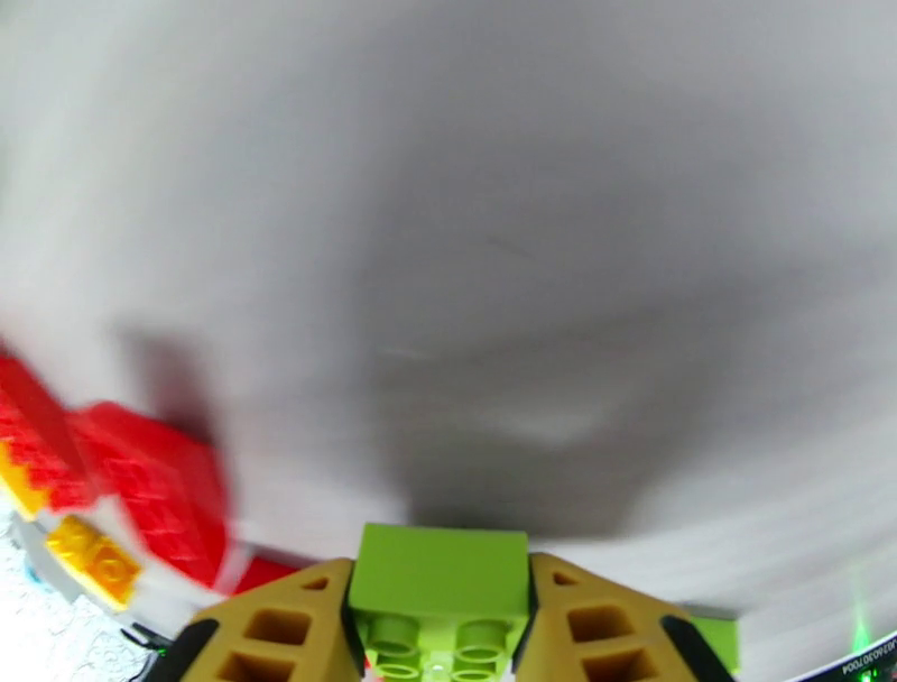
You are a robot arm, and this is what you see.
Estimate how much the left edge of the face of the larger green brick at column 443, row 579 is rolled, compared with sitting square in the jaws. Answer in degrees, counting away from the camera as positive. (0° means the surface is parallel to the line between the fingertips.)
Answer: -1
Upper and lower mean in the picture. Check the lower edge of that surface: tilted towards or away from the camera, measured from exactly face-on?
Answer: Towards
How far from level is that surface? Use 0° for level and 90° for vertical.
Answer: 81°
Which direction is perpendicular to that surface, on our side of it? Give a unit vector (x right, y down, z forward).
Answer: [0.02, -0.76, -0.65]
